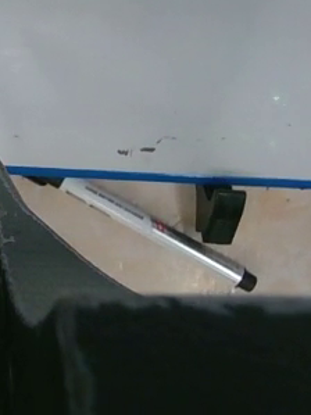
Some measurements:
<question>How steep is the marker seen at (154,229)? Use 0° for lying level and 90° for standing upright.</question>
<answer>3 deg</answer>
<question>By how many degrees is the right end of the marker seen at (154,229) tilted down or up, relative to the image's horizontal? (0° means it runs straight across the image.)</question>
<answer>down by 28 deg</answer>
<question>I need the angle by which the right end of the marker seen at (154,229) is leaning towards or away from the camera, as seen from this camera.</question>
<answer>away from the camera by 16 deg</answer>
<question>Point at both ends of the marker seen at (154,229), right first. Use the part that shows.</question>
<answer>(256,283) and (62,180)</answer>
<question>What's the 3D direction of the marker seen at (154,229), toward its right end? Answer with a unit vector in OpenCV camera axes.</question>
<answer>(0.86, 0.45, 0.25)</answer>
